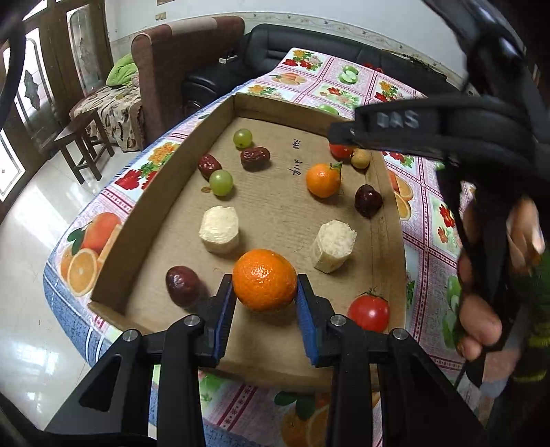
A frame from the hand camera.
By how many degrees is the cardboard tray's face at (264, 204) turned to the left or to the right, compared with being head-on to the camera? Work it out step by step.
Normal (right, down, forward): x=0.13, y=-0.55, z=-0.82
Result: Right by 7°.

